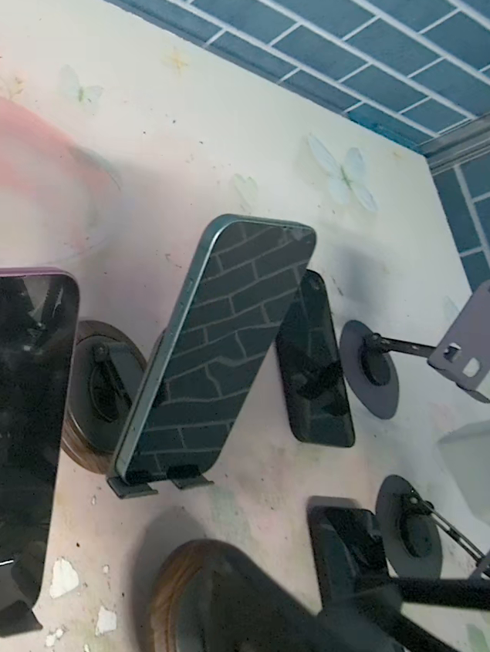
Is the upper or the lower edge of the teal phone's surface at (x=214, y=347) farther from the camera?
Lower.
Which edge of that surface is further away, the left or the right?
Right.
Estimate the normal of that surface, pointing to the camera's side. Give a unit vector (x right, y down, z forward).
x=0.69, y=0.47, z=-0.55
